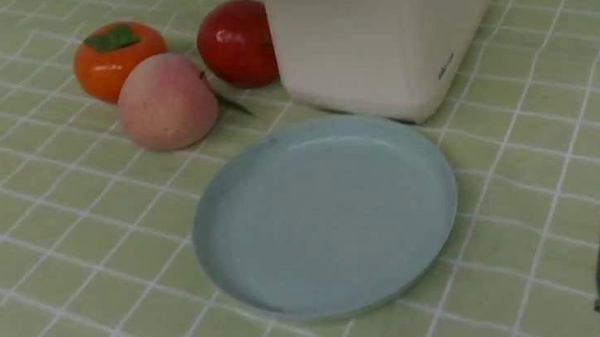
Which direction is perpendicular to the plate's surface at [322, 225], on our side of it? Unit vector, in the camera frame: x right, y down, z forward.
(-0.21, -0.71, -0.67)
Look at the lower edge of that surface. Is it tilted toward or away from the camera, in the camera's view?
Toward.
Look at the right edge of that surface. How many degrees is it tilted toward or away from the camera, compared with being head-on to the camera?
15 deg toward.
